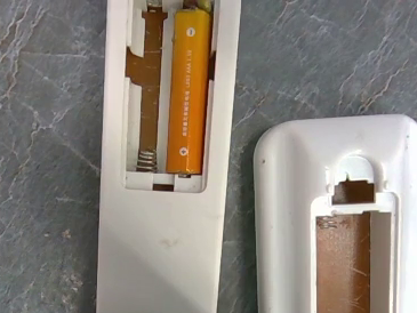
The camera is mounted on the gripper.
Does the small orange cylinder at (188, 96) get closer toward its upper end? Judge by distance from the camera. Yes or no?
no
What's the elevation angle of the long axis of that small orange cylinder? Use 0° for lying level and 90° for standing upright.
1°
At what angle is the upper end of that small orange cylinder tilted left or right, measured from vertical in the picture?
2° right
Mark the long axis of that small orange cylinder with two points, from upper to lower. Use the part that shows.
(191, 9) and (185, 173)
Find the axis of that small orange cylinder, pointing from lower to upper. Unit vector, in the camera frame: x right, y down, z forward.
[0.03, -0.99, 0.10]
